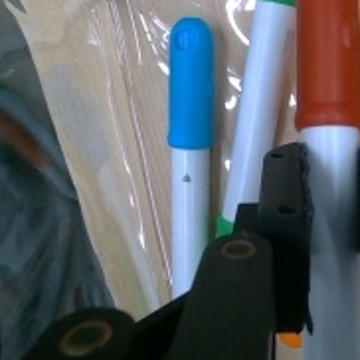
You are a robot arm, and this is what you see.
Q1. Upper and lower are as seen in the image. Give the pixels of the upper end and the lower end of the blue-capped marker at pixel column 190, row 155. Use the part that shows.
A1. column 190, row 18 and column 190, row 295

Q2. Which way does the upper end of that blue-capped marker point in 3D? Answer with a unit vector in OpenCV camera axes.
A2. (-0.01, -0.96, -0.28)

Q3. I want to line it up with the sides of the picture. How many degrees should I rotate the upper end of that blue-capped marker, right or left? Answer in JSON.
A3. {"turn": "none", "degrees": 0}

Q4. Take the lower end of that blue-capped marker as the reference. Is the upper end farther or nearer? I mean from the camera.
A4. Nearer

